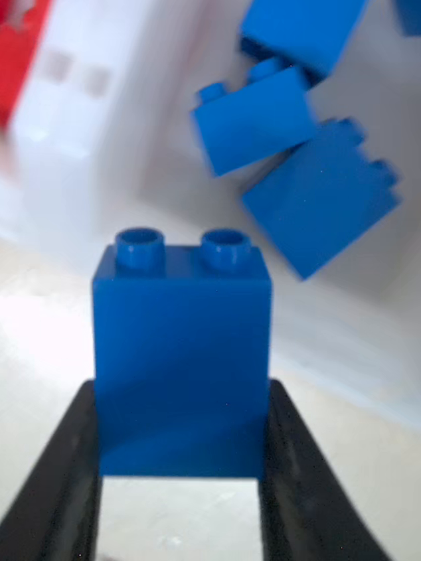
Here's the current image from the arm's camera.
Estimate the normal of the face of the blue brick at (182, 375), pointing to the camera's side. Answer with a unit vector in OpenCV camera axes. [0.05, 0.40, -0.92]
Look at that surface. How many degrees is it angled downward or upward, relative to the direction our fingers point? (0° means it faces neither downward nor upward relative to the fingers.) Up by 18 degrees
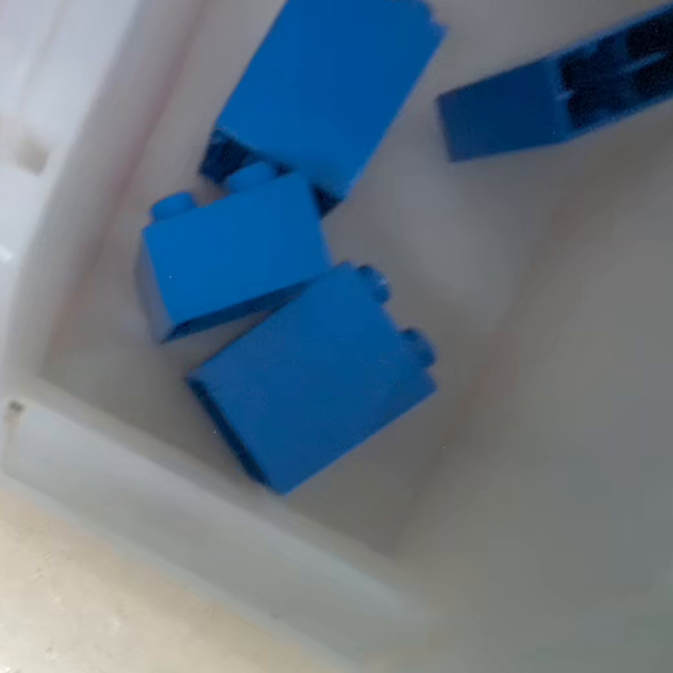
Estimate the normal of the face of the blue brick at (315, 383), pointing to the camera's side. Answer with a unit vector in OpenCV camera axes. [0.32, -0.06, -0.95]
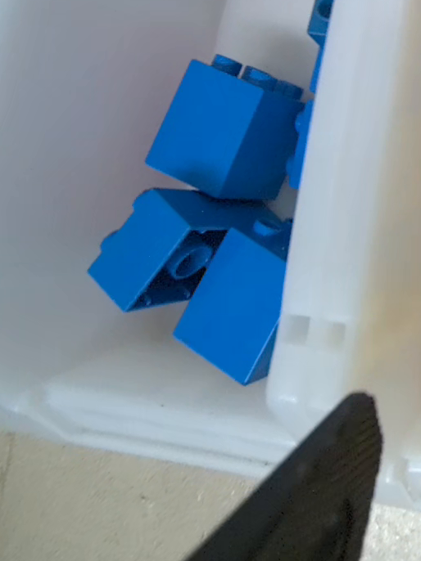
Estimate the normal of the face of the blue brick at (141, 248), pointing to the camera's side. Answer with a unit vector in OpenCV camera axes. [-0.61, 0.07, -0.79]
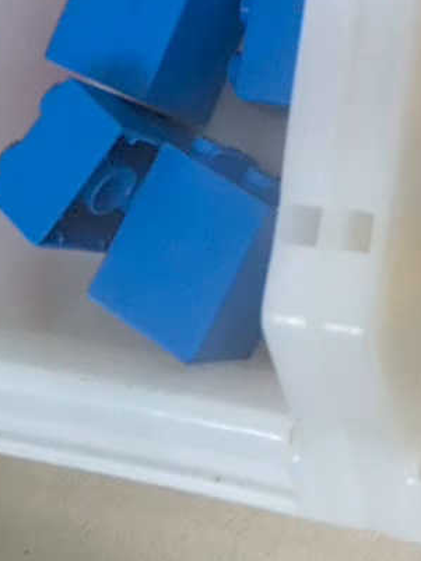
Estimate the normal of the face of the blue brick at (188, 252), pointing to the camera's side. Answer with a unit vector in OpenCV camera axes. [-0.43, -0.03, -0.90]
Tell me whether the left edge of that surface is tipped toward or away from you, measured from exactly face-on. Away
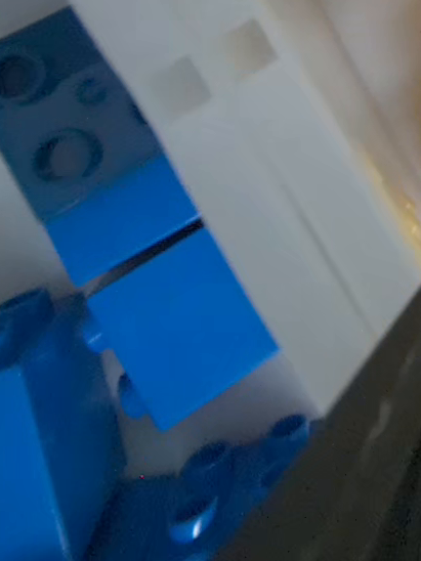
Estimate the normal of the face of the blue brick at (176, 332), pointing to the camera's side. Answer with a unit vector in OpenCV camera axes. [-0.11, 0.29, -0.95]
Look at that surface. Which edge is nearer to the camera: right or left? Right
